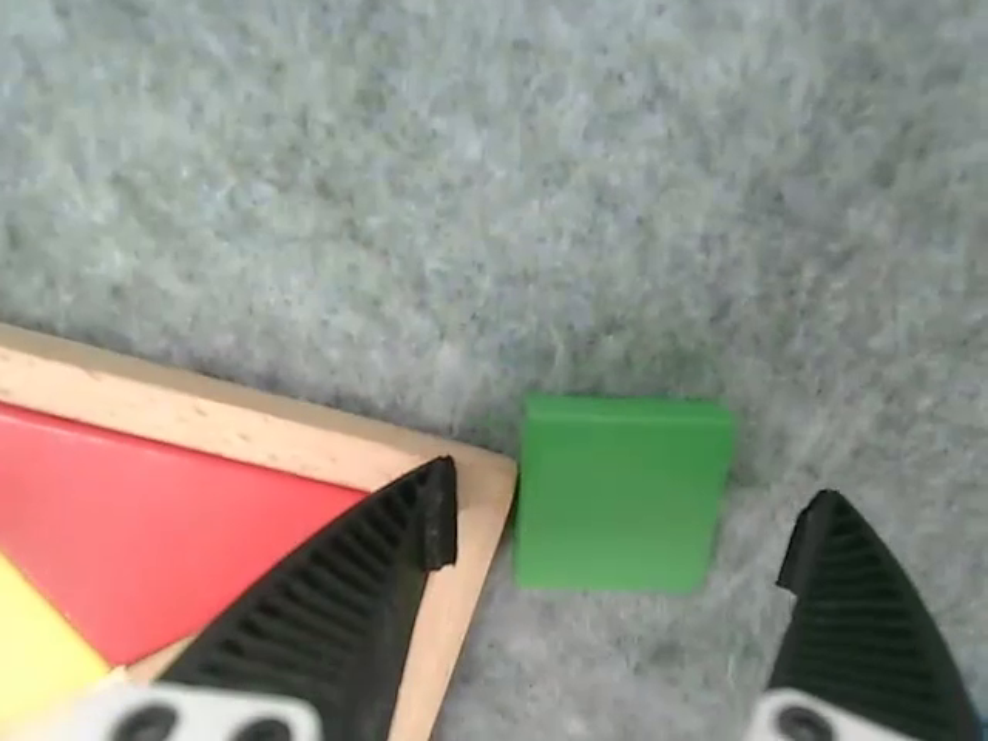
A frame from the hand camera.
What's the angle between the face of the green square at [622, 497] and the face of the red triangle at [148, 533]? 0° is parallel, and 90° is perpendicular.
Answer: 3 degrees
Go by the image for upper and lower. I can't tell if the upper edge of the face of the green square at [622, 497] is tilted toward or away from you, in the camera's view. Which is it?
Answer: toward
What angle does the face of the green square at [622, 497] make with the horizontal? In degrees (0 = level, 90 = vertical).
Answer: 3 degrees
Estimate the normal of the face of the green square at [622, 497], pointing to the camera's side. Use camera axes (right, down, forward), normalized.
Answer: x=0.03, y=0.38, z=-0.93
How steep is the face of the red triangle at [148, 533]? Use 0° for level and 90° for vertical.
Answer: 1 degree
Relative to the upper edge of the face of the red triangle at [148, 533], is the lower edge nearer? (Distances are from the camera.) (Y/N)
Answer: N
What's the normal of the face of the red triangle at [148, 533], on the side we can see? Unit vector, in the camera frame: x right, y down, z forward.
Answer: x=0.00, y=0.34, z=-0.94
